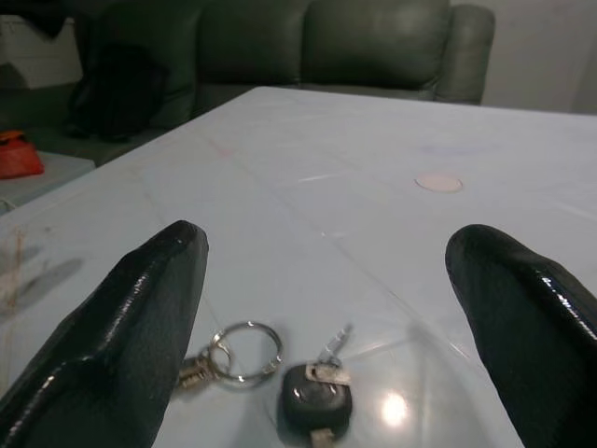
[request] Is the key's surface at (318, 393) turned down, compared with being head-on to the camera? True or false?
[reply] False.
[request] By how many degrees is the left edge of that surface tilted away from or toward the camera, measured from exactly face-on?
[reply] 11° toward the camera.
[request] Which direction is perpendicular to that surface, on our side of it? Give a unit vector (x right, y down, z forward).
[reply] (0.12, -0.83, -0.55)
